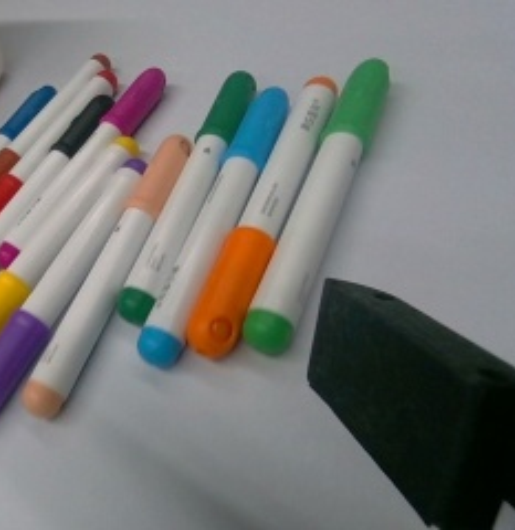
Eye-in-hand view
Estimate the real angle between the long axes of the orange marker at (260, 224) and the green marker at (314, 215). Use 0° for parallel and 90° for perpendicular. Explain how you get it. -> Ends: lower (200, 353); upper (329, 78)
Axis, upper to lower (right, down, forward): [-0.33, 0.77, -0.55]
Other ends: upper (378, 60); lower (258, 350)
Other axis, lower to upper: [0.34, -0.79, 0.51]
Result: 3 deg.
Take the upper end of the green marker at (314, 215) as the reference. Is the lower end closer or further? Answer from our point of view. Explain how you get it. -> Ends: lower (258, 350); upper (378, 60)
Axis, upper to lower (right, down, forward): [-0.34, 0.79, -0.51]
Result: Closer.
